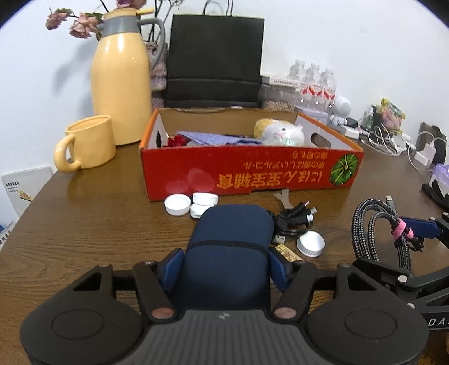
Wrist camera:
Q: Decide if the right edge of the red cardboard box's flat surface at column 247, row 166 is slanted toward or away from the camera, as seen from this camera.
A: Away from the camera.
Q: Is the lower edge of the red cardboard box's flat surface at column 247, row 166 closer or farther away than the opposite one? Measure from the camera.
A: Farther away.
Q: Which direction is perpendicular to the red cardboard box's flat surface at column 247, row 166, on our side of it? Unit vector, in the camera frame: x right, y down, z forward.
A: [0.21, 0.56, -0.80]
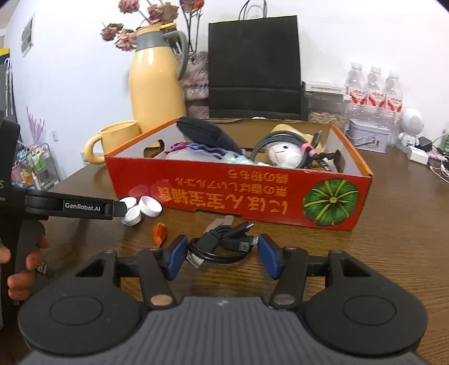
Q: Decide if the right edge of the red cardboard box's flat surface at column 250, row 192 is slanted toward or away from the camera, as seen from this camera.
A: Toward the camera.
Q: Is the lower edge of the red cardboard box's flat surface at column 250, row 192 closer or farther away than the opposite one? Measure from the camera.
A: Farther away.
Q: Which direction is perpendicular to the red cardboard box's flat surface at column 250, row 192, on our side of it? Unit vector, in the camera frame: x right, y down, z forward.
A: [-0.28, 0.51, -0.81]
